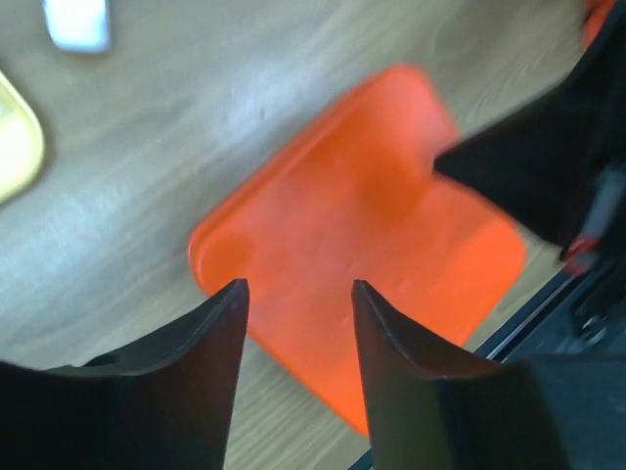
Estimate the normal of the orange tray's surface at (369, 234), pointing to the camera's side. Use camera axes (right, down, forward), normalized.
[0.33, 0.09, -0.94]

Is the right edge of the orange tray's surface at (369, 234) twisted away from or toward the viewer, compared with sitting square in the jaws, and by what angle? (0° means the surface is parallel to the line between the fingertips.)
20° away

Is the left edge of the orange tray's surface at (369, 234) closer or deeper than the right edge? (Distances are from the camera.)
Closer

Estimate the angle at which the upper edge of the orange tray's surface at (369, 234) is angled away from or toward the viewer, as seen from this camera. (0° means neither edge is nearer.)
6° toward

